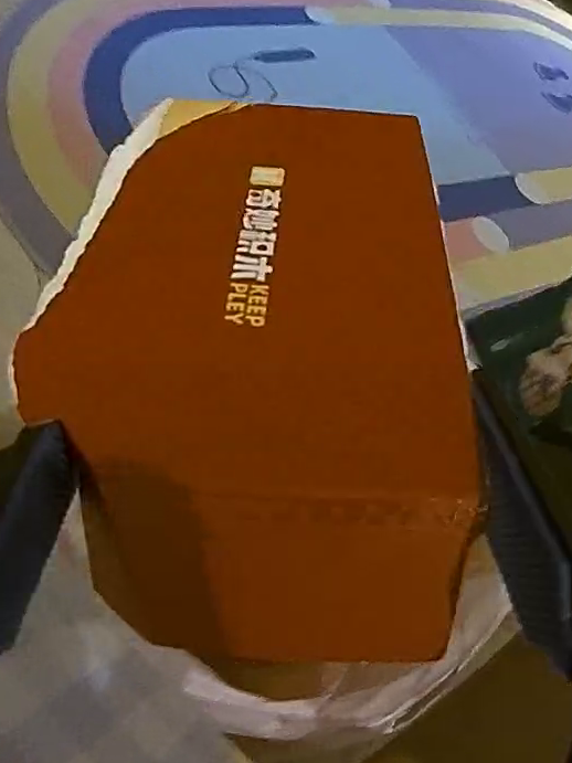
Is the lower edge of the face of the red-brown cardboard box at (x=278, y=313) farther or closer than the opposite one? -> closer
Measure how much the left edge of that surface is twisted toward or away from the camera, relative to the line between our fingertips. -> 0°
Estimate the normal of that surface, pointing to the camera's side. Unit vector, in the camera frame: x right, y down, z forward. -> (0.04, -0.64, -0.77)
